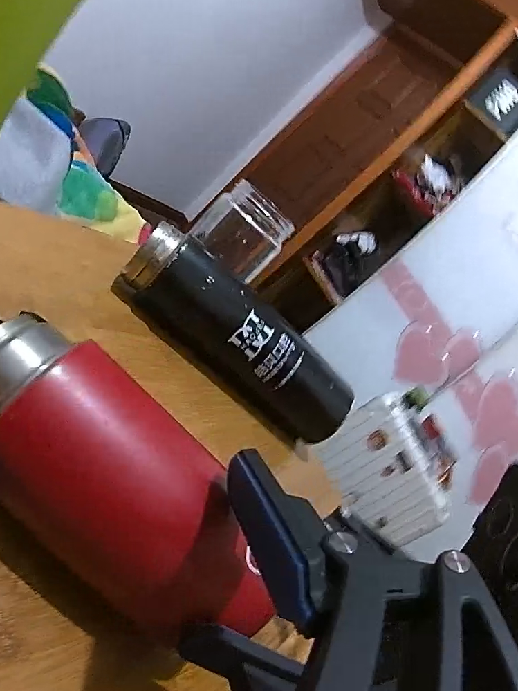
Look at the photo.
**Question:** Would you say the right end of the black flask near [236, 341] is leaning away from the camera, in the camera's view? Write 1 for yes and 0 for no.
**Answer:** 1

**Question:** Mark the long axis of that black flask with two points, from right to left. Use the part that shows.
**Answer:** [332, 434] and [135, 252]

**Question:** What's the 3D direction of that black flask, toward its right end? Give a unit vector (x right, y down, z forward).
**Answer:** x=0.69, y=0.63, z=0.36

